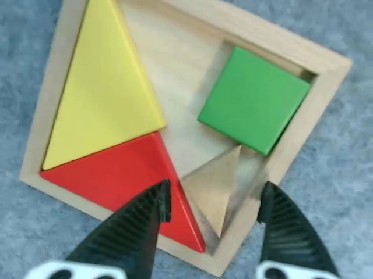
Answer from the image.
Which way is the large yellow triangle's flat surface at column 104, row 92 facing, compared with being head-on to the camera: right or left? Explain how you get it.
Normal (right, down, forward): (-0.19, 0.24, -0.95)
Result: left
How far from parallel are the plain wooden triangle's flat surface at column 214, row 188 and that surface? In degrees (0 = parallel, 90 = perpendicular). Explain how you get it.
Normal (right, down, forward): (-0.16, 0.28, -0.95)
Other normal: (-0.19, 0.24, -0.95)
Result: 3 degrees
